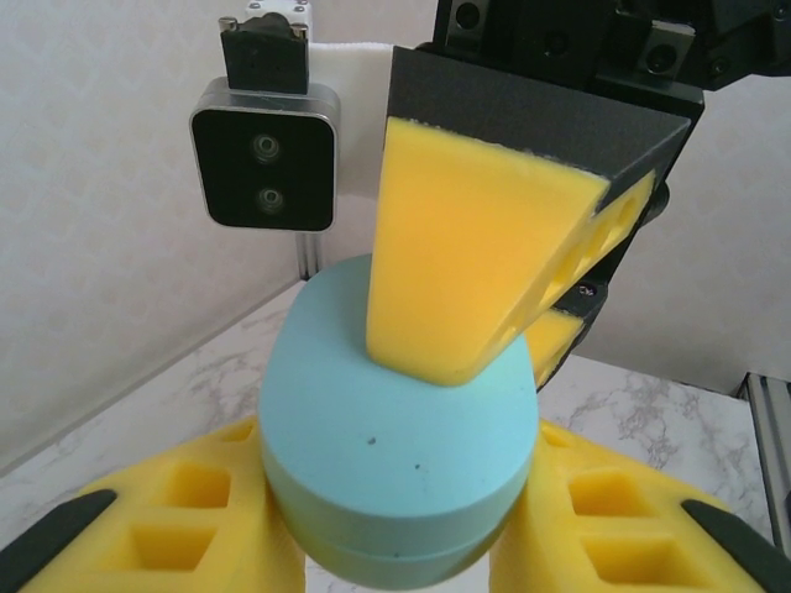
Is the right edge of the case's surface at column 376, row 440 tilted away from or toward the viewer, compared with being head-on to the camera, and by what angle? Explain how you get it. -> Normal (right, down, forward): (0.05, -0.74, -0.67)
Result: 1 degree away from the viewer
